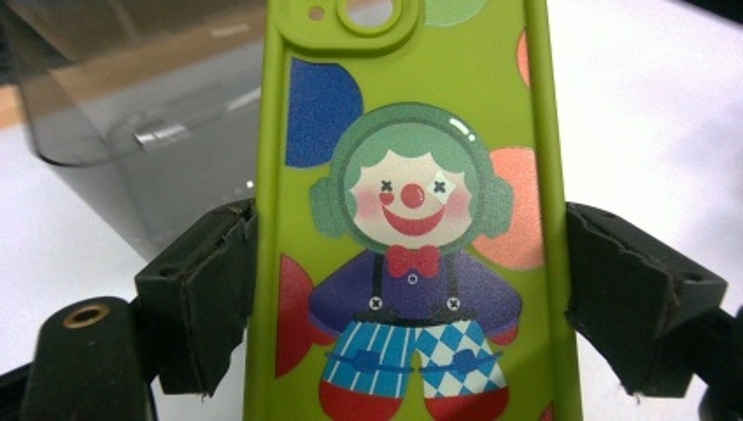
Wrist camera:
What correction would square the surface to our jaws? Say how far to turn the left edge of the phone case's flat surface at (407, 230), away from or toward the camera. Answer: 0°
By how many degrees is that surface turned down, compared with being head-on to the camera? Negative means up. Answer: -8
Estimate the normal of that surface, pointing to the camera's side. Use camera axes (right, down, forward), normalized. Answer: [0.00, -0.19, -0.98]
